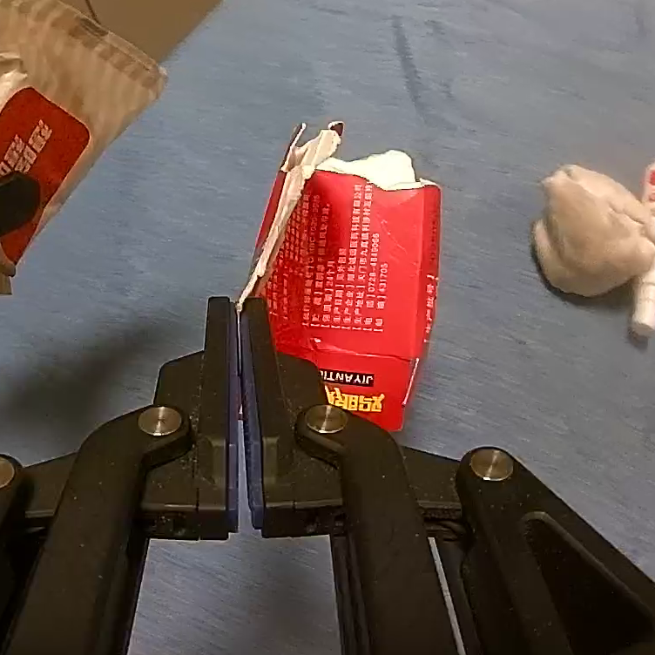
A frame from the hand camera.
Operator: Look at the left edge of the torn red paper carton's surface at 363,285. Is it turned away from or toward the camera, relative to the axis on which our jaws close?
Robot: away
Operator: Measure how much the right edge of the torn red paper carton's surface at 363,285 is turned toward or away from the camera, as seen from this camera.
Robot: away by 7 degrees
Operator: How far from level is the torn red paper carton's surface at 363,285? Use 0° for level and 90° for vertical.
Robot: 23 degrees
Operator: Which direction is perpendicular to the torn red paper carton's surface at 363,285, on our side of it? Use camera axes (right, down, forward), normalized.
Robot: x=0.05, y=0.02, z=-1.00
